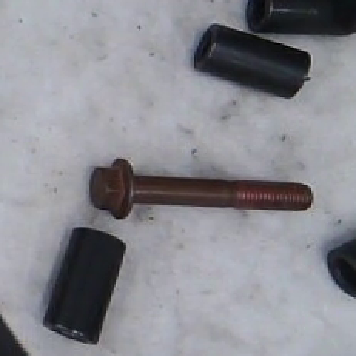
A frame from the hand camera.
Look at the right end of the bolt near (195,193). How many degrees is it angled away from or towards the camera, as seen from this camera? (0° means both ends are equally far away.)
29 degrees away from the camera
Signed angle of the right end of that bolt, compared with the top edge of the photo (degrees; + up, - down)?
-2
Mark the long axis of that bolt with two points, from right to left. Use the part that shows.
(312,198) and (90,188)
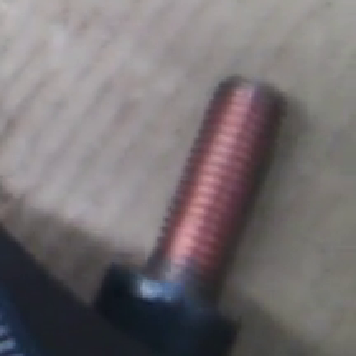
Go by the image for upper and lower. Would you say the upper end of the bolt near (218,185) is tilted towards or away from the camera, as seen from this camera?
Away from the camera
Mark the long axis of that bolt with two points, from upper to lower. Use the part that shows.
(252,80) and (185,291)
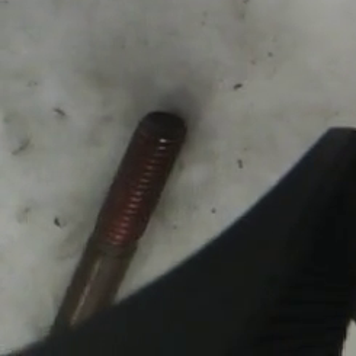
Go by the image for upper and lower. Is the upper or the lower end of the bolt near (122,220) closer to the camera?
The upper end
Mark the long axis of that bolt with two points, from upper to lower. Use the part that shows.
(171,113) and (68,339)
